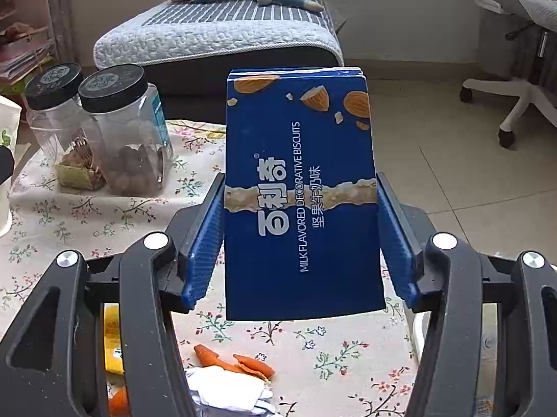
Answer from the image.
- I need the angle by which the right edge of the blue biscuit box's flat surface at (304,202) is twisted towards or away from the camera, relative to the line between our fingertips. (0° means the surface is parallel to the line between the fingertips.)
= Away by 3 deg.
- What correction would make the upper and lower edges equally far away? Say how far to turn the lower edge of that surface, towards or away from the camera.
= Turn it away from the camera by 3 deg.
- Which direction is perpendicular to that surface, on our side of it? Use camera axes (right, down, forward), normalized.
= [-0.01, -0.03, -1.00]
